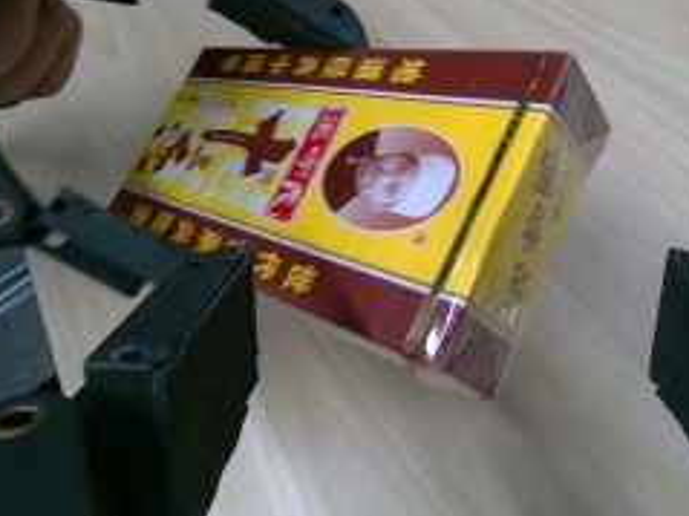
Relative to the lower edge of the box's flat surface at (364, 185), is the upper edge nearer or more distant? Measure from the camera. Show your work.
Normal (right, down, forward): (-0.56, -0.39, -0.73)
Result: more distant
